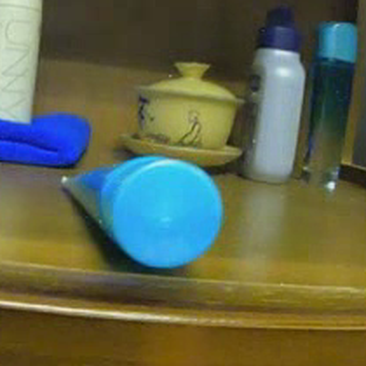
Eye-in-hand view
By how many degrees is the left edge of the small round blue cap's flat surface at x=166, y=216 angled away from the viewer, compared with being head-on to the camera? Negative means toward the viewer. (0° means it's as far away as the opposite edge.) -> -8
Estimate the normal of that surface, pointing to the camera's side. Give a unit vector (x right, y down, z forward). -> [0.16, -0.04, -0.99]
